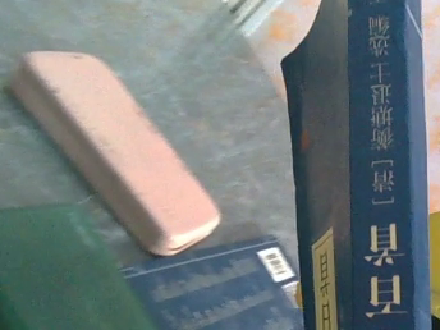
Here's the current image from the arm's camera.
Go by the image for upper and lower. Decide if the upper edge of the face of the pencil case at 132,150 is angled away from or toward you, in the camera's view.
Away
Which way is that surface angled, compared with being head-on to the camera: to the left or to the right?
Right
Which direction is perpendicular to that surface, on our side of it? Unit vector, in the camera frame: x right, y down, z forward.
x=0.58, y=-0.58, z=-0.57
